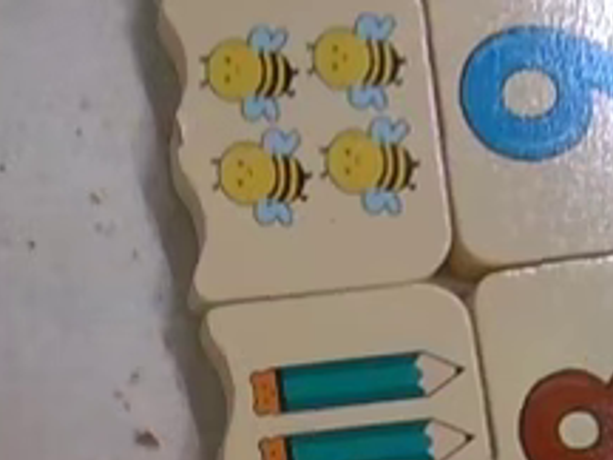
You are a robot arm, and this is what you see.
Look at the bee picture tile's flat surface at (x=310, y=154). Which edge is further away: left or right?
The right edge
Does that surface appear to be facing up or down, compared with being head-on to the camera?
Up
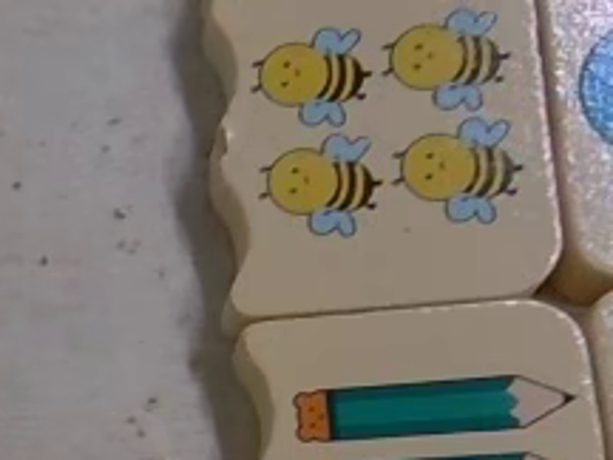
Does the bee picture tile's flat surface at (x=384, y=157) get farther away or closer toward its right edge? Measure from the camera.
Farther away
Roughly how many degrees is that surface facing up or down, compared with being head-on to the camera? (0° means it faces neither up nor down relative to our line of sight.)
36 degrees up
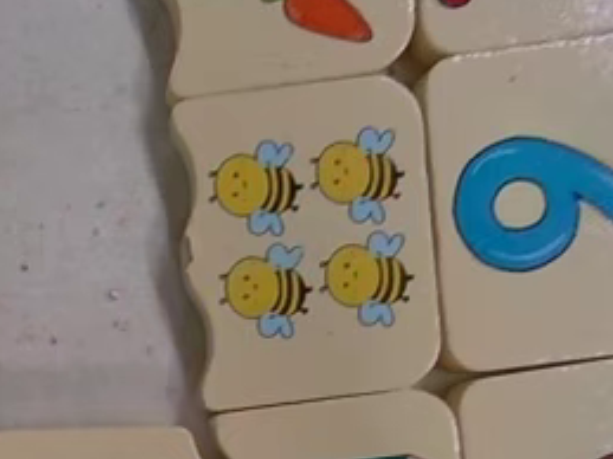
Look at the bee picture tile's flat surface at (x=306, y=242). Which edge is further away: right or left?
The right edge
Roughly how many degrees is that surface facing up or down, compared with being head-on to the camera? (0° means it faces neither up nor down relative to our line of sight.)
11 degrees up
